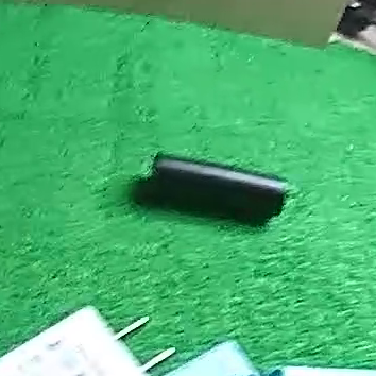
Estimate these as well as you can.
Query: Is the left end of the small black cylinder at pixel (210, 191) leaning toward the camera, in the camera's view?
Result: Yes.
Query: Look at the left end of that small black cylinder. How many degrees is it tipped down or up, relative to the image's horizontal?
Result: Up by 10°.
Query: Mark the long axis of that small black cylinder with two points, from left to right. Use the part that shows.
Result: (133, 179) and (287, 206)
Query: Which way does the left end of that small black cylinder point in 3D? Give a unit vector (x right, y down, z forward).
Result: [-0.97, -0.17, -0.17]
